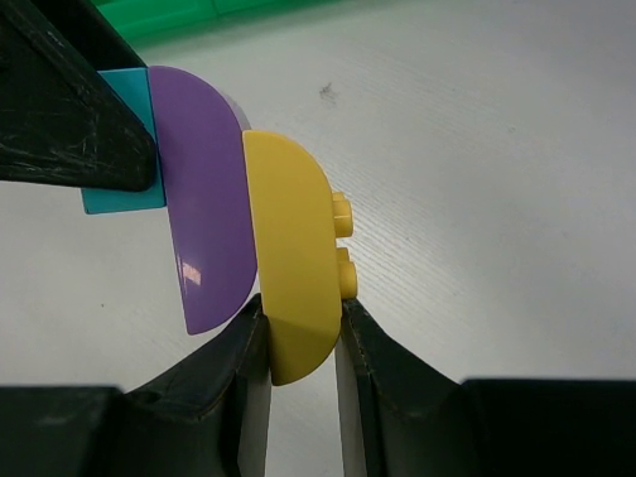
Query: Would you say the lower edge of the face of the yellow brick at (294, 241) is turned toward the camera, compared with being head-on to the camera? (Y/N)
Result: N
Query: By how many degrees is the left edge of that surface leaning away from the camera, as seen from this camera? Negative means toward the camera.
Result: -2
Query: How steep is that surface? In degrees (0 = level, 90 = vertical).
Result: 32 deg
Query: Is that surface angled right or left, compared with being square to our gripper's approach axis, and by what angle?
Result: 5 deg right
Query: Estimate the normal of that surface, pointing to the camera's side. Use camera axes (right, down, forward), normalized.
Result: x=0.08, y=0.16, z=-0.98
